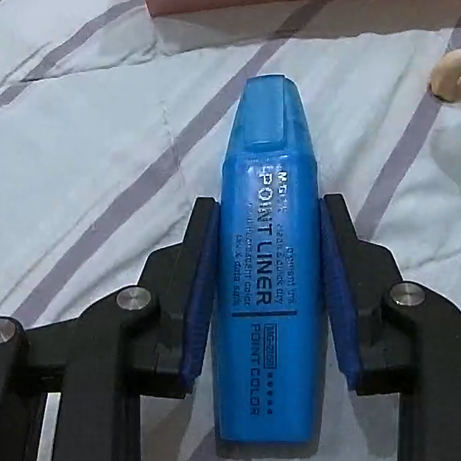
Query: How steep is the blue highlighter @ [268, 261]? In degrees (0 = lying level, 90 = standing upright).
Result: 5°
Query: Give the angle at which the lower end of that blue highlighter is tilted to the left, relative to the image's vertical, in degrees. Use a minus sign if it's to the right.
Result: -1
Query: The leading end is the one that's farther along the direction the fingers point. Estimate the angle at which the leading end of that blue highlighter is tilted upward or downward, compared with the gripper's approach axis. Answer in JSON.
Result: {"direction": "up", "degrees": 39}
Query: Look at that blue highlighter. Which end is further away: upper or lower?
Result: The upper end
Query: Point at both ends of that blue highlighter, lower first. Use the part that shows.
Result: [270, 444] and [266, 75]
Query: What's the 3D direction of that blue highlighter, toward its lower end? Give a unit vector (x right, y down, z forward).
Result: (-0.02, 0.95, -0.32)
